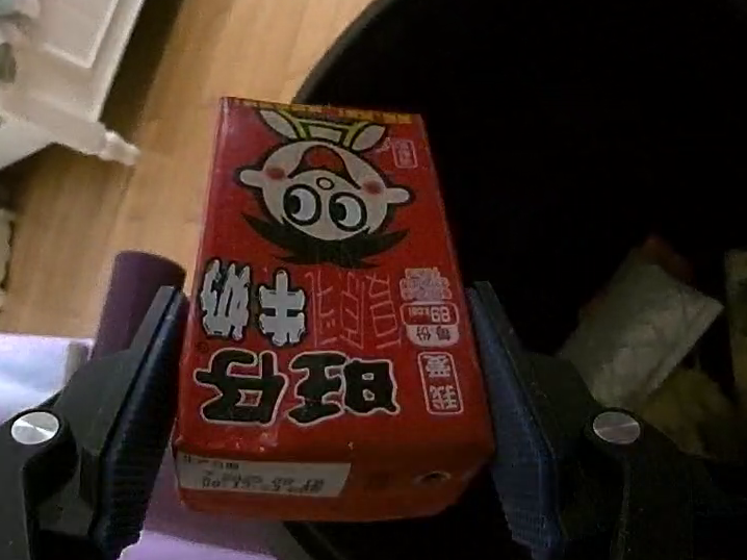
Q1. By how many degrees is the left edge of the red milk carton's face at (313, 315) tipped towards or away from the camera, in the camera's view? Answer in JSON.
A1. {"direction": "towards", "degrees": 2}

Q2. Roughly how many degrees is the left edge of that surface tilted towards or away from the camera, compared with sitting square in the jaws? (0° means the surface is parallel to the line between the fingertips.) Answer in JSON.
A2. {"direction": "towards", "degrees": 1}

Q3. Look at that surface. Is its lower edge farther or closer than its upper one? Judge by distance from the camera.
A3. closer

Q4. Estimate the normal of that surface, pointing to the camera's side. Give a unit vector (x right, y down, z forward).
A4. [0.09, -0.58, -0.81]

